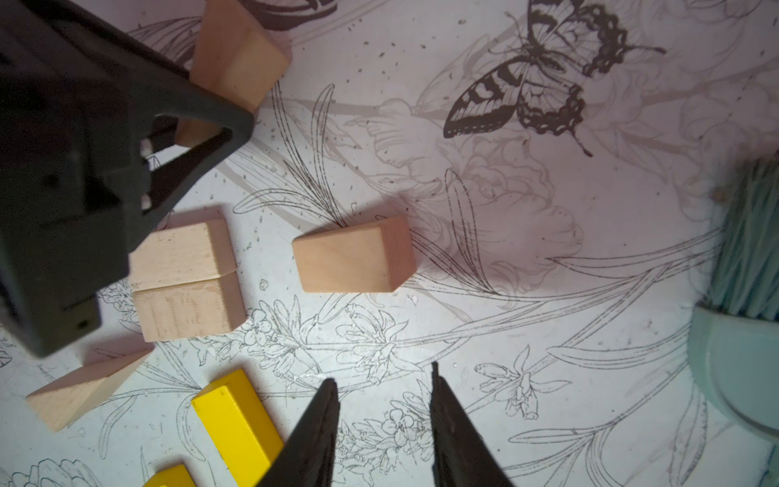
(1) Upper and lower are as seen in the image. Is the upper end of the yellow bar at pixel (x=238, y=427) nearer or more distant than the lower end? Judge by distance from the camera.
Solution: nearer
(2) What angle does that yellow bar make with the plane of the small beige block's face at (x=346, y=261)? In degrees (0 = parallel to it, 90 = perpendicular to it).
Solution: 5 deg
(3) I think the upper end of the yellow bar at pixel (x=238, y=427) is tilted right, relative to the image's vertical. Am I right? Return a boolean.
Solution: false
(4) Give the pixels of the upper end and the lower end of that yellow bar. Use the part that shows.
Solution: (x=213, y=381) and (x=265, y=476)
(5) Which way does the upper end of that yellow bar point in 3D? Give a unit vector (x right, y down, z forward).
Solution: x=-0.46, y=-0.88, z=-0.09
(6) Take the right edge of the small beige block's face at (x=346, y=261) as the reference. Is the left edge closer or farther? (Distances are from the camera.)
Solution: farther
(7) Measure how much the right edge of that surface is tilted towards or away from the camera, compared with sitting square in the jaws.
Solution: 30 deg towards the camera
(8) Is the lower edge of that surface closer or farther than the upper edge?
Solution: farther
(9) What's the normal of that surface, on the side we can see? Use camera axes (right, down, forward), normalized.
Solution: x=-0.48, y=0.25, z=-0.84
